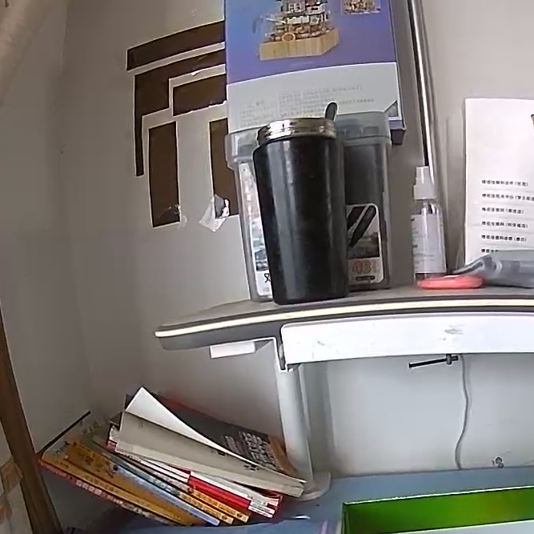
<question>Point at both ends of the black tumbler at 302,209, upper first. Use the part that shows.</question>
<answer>289,119 and 316,300</answer>
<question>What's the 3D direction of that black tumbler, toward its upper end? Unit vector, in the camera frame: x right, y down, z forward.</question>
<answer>[-0.19, -0.98, -0.05]</answer>
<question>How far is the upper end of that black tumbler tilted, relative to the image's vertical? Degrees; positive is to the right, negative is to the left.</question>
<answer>-9</answer>
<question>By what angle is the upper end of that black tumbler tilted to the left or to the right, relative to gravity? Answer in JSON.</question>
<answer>{"direction": "left", "degrees": 3}</answer>
